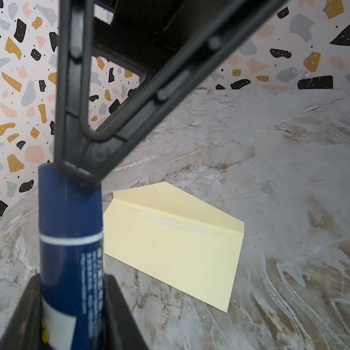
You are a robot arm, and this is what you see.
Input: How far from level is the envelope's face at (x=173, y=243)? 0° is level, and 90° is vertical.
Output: 0°
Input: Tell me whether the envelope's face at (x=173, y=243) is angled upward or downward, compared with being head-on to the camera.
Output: Up
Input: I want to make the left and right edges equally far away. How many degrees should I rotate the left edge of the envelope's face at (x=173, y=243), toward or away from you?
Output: Turn it 5° toward me
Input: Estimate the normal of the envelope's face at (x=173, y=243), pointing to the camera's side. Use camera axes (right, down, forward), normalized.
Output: x=-0.11, y=-0.72, z=-0.68
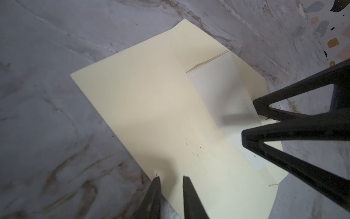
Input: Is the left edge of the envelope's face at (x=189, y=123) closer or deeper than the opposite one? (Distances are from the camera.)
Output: Closer
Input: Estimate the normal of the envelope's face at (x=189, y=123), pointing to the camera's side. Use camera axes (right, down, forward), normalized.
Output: x=0.39, y=-0.25, z=-0.89
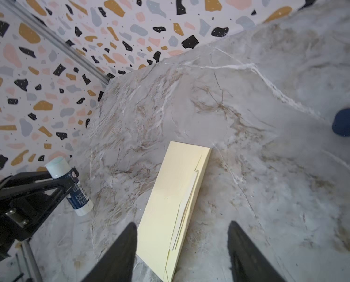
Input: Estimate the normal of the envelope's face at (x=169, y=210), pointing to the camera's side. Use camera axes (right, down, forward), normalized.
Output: x=-0.60, y=-0.41, z=-0.69
